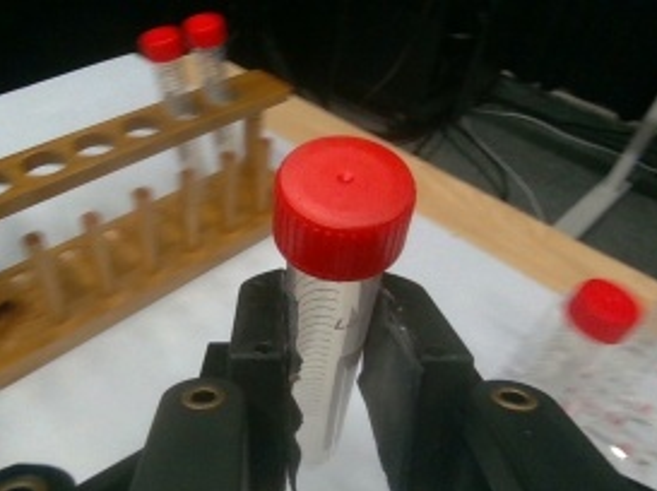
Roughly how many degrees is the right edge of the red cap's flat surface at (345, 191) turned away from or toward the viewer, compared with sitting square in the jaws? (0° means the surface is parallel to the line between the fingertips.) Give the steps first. Normal (right, down, forward): x=0.06, y=-0.62, z=-0.79
Line between the fingertips: x=0.99, y=0.01, z=0.11
Result: 2 degrees toward.
